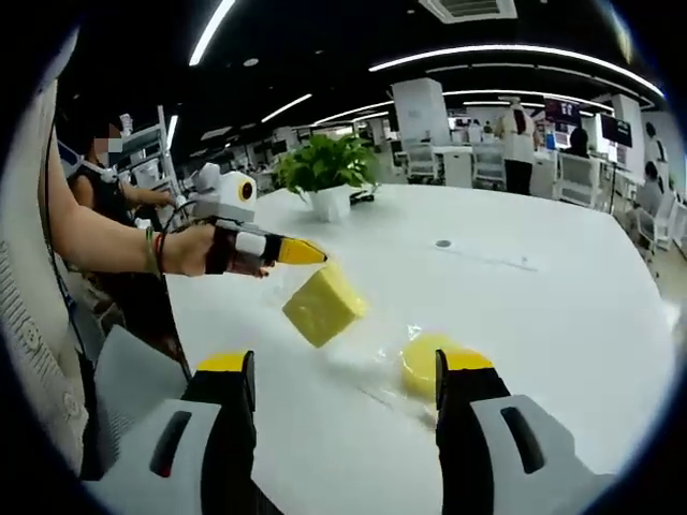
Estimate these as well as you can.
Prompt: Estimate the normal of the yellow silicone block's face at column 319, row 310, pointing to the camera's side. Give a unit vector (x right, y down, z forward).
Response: x=-0.39, y=0.00, z=-0.92

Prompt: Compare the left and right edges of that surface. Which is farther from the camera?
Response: left

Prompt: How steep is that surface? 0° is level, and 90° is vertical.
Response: 59°

